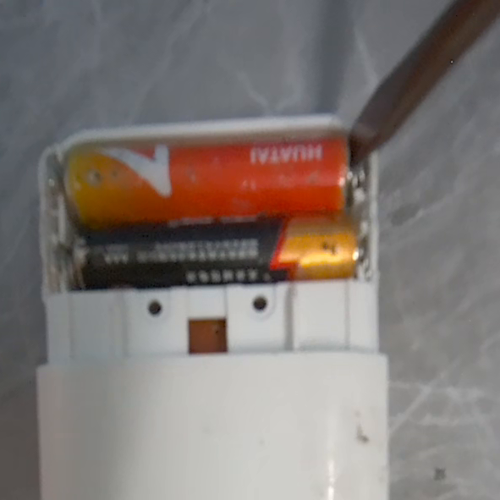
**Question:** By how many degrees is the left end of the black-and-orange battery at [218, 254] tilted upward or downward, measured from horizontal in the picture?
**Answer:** 3° down

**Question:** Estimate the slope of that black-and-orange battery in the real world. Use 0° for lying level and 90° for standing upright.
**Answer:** 11°

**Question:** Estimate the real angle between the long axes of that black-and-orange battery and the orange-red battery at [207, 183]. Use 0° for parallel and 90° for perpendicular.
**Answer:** 1°

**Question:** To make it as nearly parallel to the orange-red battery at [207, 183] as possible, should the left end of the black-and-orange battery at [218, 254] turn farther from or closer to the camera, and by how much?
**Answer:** turn it 1° closer to the camera

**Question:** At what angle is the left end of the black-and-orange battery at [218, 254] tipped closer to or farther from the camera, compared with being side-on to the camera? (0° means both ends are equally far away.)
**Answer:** 5° farther

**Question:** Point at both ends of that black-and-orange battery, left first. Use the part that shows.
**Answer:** [76, 262] and [360, 246]

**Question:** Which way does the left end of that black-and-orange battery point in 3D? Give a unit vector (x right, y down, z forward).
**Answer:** x=-1.00, y=0.04, z=0.03

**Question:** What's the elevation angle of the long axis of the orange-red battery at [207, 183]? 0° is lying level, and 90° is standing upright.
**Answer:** 12°

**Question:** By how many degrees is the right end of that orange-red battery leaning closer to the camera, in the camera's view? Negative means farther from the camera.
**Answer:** 4

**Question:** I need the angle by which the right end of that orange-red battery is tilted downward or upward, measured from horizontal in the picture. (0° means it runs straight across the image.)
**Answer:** 3° up

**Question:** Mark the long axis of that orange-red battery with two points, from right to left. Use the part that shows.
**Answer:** [348, 175] and [66, 192]

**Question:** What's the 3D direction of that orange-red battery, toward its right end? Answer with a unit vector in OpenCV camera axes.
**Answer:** x=1.00, y=-0.04, z=-0.01

